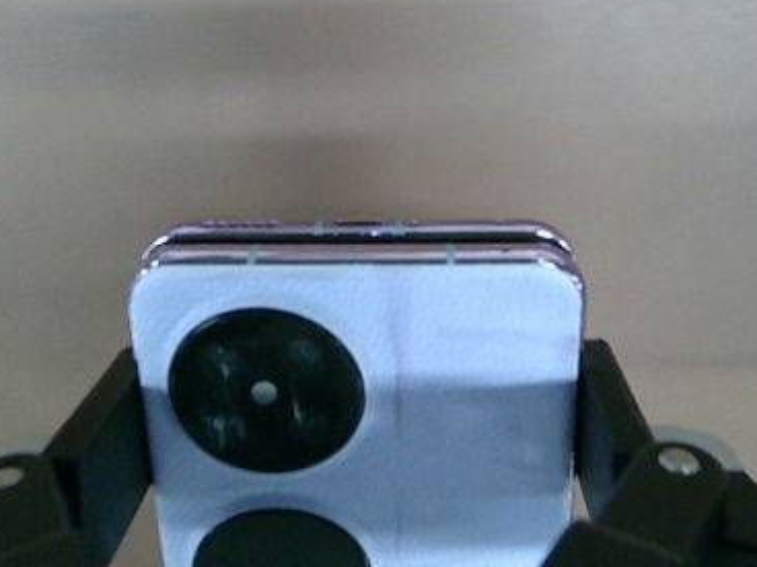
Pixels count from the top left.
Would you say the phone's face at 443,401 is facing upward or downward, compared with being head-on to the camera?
down

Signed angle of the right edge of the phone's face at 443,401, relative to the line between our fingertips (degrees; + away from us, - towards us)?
-2

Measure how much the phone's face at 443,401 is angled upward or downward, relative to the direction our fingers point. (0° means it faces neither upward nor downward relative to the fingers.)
6° down

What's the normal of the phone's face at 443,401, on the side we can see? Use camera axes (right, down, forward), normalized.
[-0.06, 0.46, -0.89]

